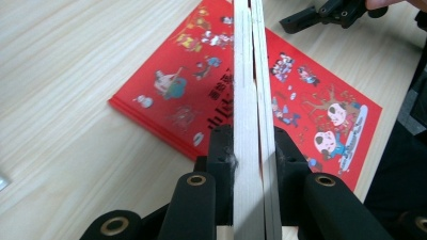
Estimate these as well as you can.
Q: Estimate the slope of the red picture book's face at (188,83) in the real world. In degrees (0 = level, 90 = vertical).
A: 0 degrees
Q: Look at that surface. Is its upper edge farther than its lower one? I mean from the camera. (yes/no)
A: Yes
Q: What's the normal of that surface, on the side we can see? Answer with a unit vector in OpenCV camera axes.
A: x=0.17, y=-0.31, z=-0.93
